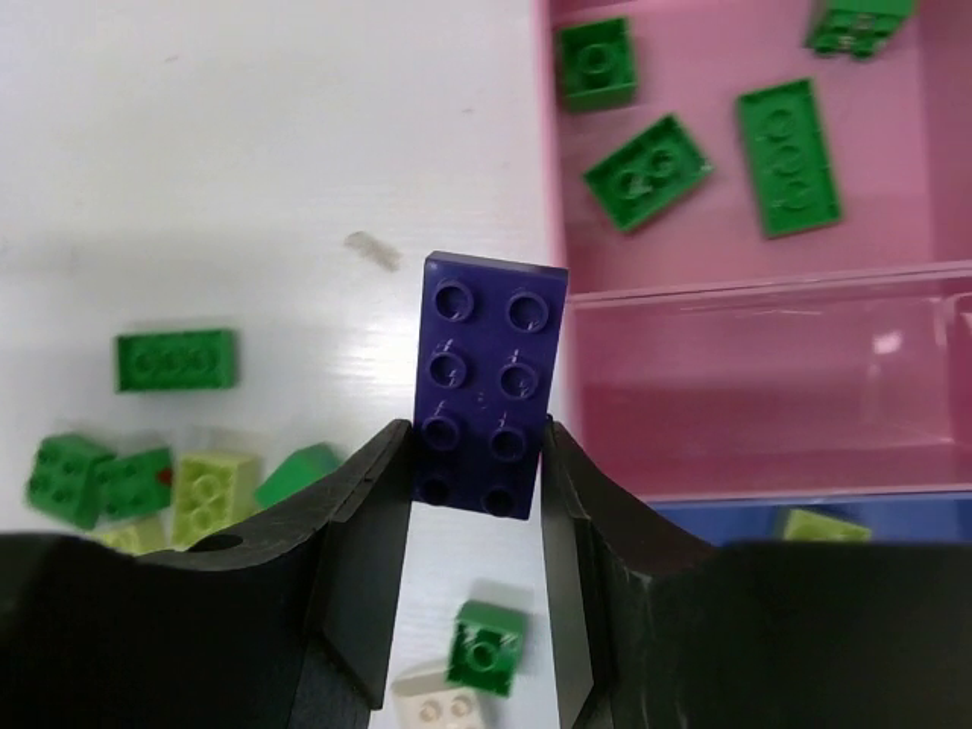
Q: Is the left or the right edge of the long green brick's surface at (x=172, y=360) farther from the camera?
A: the left edge
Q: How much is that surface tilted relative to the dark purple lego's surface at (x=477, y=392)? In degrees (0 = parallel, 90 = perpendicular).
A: 18°
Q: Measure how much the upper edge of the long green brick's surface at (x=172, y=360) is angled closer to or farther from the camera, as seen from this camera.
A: closer to the camera by 1°
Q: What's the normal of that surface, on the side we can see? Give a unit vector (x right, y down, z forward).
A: (-0.15, 0.02, -0.99)
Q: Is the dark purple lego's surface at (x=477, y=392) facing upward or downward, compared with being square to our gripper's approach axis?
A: upward
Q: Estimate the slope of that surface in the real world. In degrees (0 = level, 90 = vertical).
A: 19°
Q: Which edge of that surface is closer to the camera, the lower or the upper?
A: the upper edge
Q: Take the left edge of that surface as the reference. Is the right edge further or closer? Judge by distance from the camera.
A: closer
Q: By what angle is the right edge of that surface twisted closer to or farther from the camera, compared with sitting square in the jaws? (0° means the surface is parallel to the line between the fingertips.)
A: closer to the camera by 6°
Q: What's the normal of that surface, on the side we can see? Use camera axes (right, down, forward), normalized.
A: (-0.14, 0.33, -0.93)
